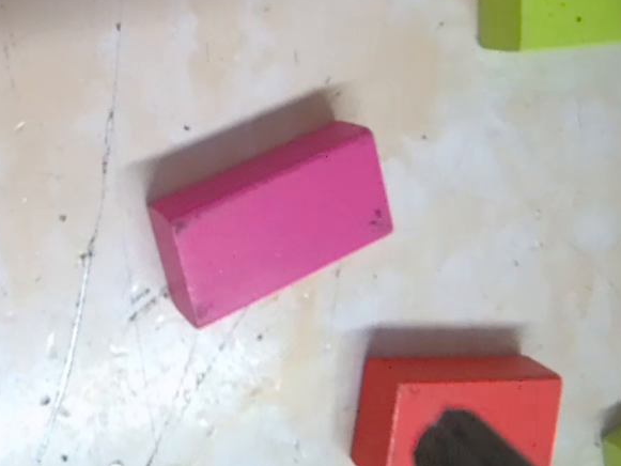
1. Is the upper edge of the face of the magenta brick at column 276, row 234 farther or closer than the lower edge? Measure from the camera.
Closer
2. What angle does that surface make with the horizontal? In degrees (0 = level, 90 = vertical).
1 degree
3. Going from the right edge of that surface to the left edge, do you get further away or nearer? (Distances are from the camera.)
Nearer
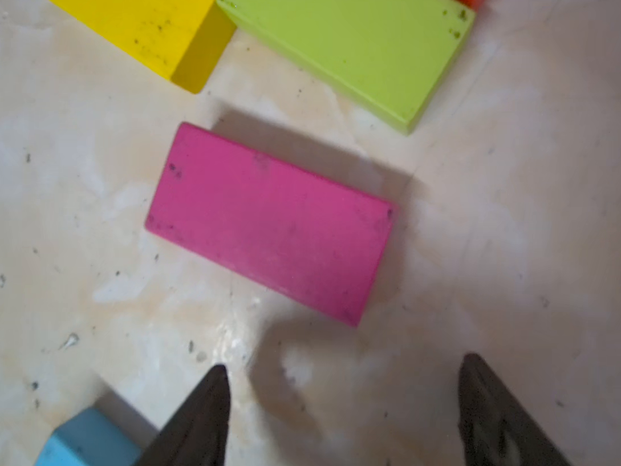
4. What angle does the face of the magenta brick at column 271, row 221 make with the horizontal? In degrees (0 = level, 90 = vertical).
0 degrees
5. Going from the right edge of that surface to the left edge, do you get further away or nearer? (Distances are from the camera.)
Further away
